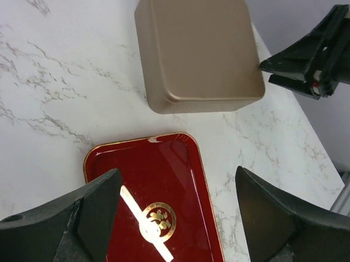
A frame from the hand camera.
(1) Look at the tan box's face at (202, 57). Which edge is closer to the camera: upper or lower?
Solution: Lower
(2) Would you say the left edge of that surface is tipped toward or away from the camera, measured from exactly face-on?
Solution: Toward
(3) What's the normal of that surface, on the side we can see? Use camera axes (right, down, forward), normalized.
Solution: [0.39, -0.22, -0.89]
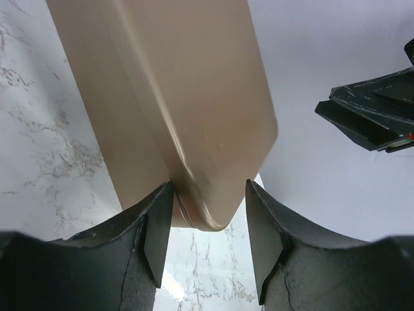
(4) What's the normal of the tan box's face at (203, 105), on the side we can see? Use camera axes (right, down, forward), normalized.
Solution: [0.83, -0.13, -0.54]
